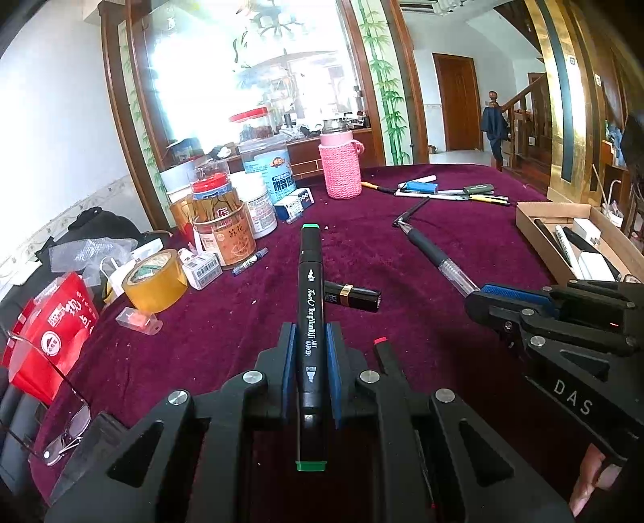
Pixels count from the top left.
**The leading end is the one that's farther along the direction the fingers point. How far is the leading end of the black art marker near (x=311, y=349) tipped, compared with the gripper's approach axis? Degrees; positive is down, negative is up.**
-37

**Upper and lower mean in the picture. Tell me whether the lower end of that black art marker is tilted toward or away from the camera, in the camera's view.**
Toward

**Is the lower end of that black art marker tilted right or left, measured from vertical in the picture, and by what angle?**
1 degree right

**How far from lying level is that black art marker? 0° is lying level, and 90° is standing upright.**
19 degrees

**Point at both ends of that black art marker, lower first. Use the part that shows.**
(x=313, y=472) and (x=309, y=223)

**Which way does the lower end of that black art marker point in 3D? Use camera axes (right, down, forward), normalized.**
[0.04, 0.79, -0.62]

